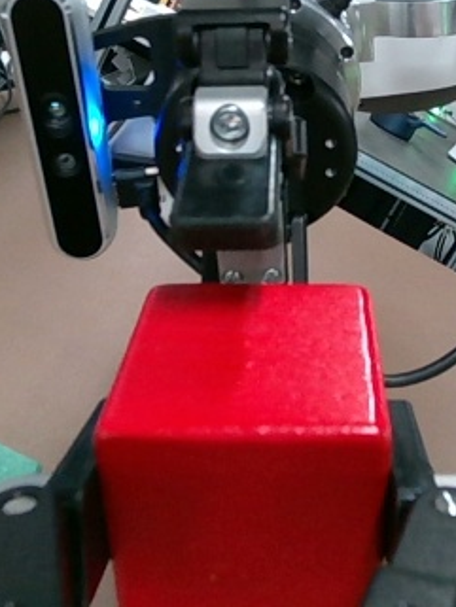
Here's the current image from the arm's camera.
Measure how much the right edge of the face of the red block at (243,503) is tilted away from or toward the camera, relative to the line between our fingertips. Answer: 3 degrees toward the camera.
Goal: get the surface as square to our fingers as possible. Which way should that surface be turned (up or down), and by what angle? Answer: Turn it 14 degrees up.
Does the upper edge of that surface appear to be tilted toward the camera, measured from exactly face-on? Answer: Yes.
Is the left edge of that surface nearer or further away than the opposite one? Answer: Further away.
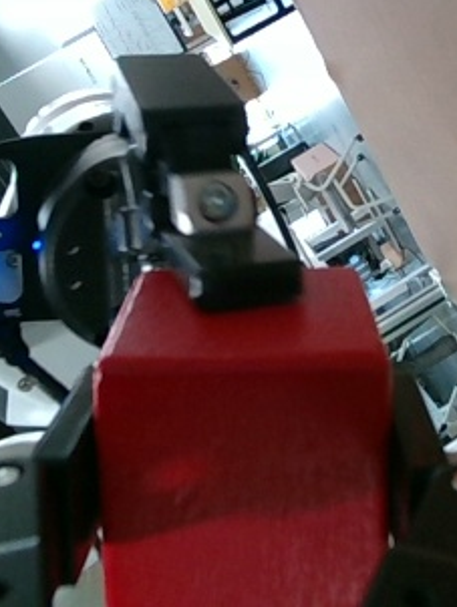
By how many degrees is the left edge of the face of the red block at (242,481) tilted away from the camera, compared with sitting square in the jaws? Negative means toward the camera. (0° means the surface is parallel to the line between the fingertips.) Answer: -1
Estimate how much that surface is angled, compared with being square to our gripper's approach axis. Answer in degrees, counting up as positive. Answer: 0
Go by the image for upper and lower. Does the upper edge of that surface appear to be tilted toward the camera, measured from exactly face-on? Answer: Yes.
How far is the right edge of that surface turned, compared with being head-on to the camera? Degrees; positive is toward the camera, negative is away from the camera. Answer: 3
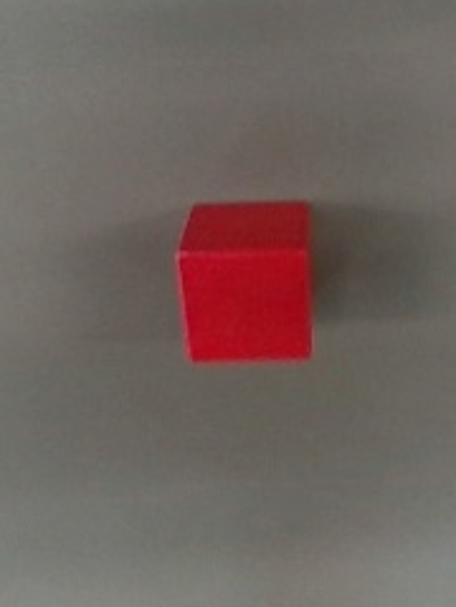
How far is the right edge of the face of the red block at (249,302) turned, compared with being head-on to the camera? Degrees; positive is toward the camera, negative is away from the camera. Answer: 1
